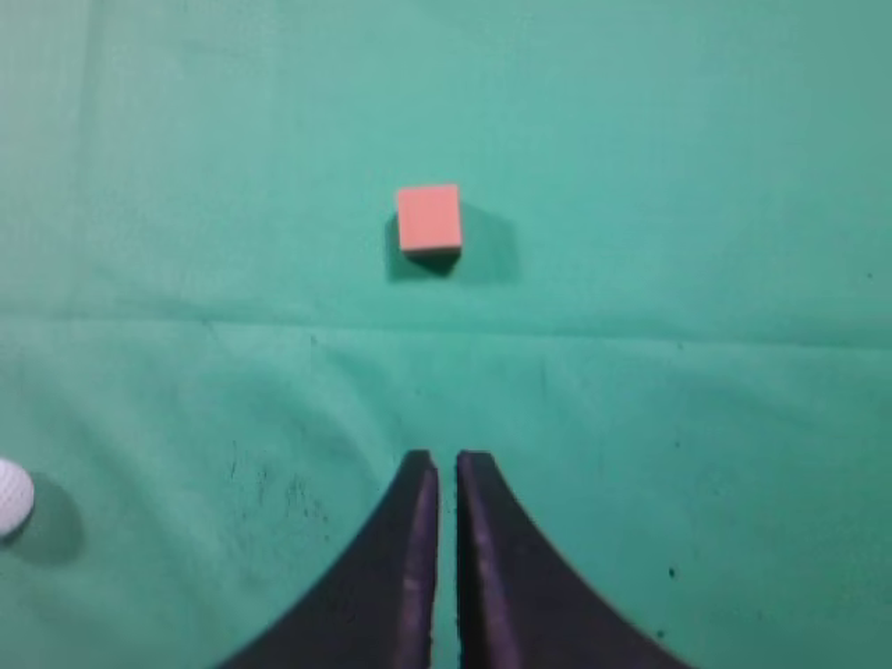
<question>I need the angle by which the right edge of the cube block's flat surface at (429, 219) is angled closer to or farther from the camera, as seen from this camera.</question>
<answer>4° closer</answer>
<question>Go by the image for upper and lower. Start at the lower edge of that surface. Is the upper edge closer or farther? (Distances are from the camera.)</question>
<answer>farther</answer>
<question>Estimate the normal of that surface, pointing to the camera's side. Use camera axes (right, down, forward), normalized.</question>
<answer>x=-0.04, y=-0.08, z=-1.00</answer>
